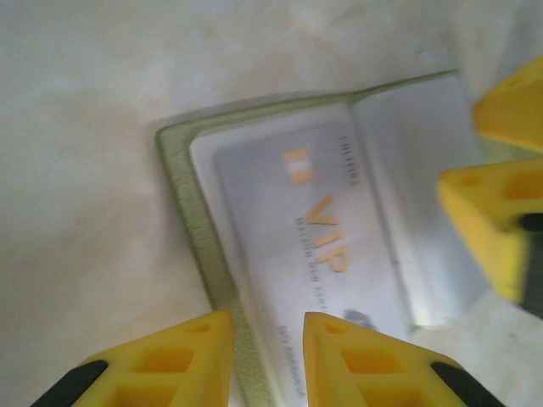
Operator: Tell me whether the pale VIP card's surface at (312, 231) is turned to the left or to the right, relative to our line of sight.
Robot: to the right
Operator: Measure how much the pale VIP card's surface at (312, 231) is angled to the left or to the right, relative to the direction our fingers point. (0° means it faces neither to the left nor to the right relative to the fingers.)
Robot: to the right by 27 deg
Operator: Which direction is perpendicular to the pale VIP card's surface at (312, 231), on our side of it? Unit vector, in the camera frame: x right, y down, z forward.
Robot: [0.41, -0.10, -0.91]
